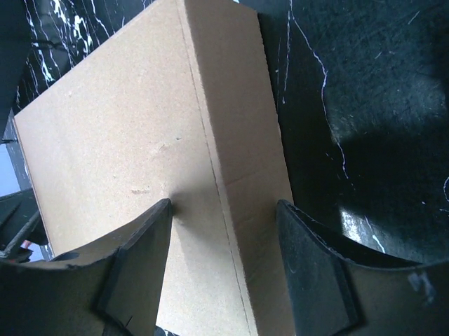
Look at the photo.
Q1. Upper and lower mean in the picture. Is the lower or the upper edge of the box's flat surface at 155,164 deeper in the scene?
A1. Lower.

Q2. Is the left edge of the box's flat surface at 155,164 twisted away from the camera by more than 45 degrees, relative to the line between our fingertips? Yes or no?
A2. No.

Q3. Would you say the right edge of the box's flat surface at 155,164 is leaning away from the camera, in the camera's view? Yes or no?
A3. No.

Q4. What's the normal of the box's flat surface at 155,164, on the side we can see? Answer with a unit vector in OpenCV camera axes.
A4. (-0.61, 0.21, -0.77)

